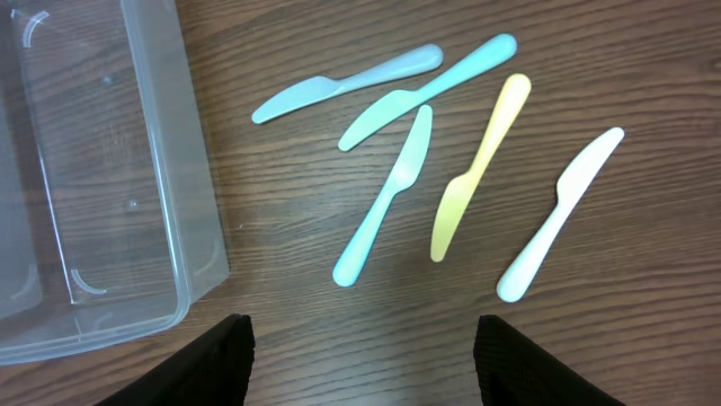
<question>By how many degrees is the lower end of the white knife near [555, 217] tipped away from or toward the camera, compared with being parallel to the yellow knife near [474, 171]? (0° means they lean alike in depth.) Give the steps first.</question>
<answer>Ends: lower [505, 301]; upper [610, 124]
Axis, upper to lower (right, down, forward): (-0.50, 0.87, 0.03)
Other ends: lower [426, 256]; upper [526, 76]
Other axis, upper to lower: (-0.48, 0.88, 0.06)
Result: Toward by 2 deg</answer>
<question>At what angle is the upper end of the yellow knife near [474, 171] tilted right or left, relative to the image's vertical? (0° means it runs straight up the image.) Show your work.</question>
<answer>Ends: upper [526, 76]; lower [426, 256]
Result: Right by 29 deg</answer>
